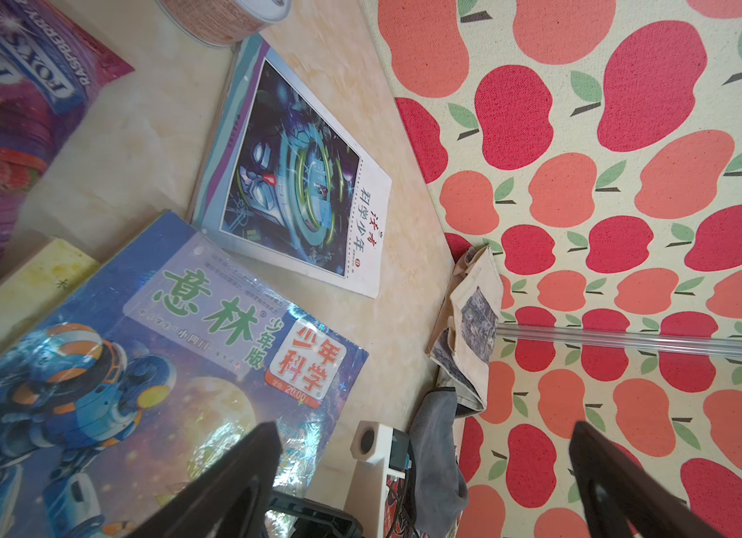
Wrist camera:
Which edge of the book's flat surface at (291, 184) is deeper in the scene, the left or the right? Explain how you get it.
Normal (right, down, forward): [0.83, -0.02, -0.56]
Result: The right edge.
